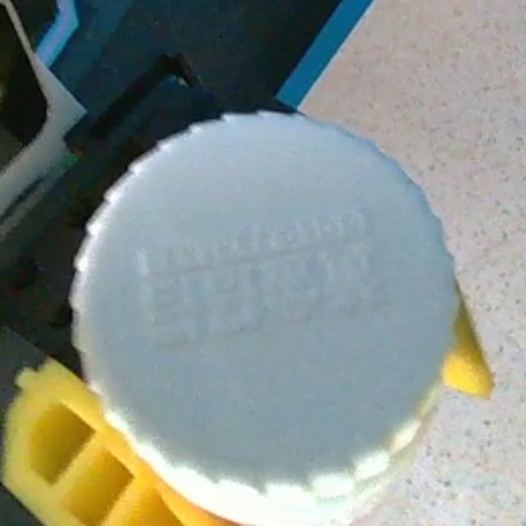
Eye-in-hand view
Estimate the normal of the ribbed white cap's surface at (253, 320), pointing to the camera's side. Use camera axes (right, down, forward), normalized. (0.00, -0.31, -0.95)
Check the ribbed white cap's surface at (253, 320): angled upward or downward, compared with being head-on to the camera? Upward.
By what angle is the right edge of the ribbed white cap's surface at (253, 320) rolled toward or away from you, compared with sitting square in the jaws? 0°.
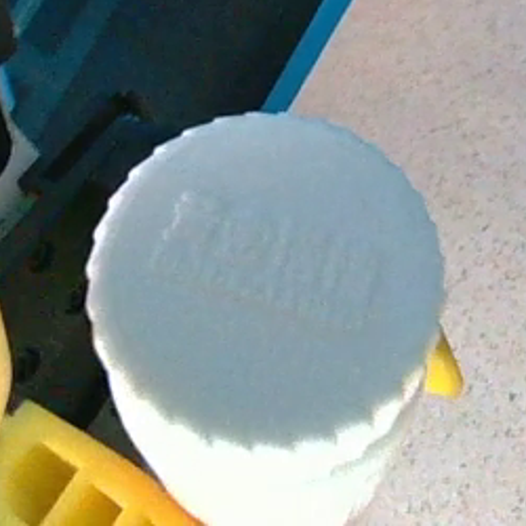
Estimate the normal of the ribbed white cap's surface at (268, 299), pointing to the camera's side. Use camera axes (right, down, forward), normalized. (0.02, -0.37, -0.93)
